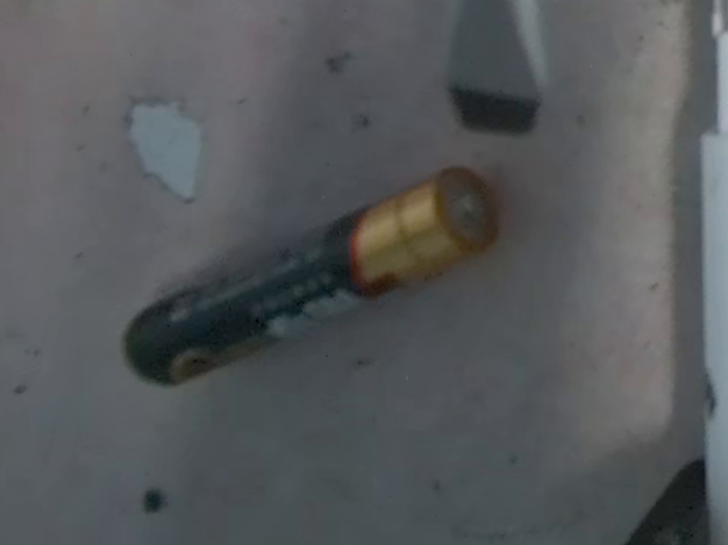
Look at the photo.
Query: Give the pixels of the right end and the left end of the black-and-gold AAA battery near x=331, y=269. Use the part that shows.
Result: x=493, y=196 and x=126, y=362
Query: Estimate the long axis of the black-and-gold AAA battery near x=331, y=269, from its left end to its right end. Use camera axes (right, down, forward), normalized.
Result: (0.69, -0.29, -0.66)
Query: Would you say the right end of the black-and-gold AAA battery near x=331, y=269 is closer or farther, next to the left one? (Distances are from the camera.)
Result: closer
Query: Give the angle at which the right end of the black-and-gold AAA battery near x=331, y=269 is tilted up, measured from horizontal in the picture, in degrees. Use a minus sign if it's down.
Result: 24
